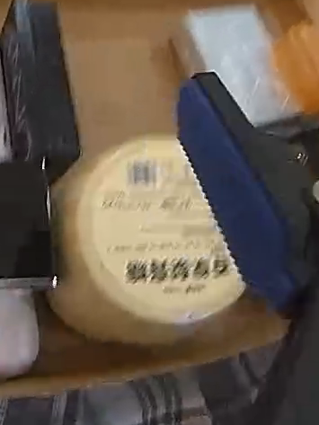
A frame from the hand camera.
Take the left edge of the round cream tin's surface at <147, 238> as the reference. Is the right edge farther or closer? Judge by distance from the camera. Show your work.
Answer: Normal (right, down, forward): x=0.42, y=-0.28, z=-0.86
Result: farther
